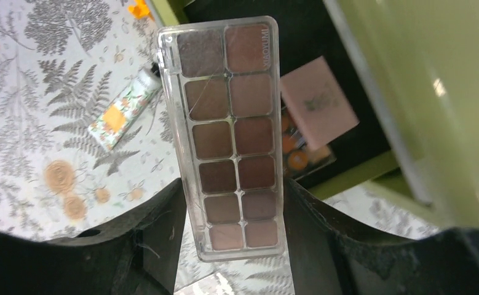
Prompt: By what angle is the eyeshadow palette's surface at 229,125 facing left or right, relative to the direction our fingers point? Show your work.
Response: Normal (right, down, forward): x=0.02, y=0.38, z=-0.93
Fingers: x=-0.01, y=-0.76, z=0.65
Result: Right by 1°.

